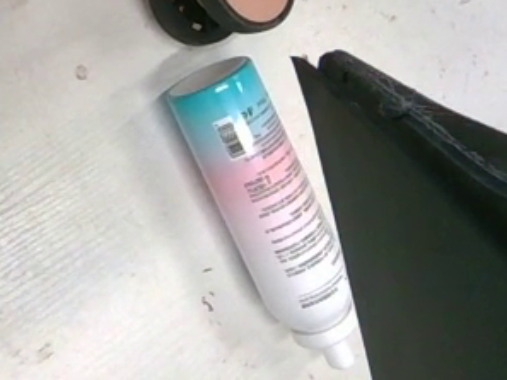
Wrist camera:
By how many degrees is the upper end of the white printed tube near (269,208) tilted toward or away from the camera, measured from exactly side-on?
23 deg toward.
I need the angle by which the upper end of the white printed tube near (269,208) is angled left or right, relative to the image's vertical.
24 deg left.
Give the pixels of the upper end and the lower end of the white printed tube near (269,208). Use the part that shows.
(206,68) and (341,368)
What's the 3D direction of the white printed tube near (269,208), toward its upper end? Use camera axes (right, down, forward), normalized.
(-0.38, -0.85, -0.36)
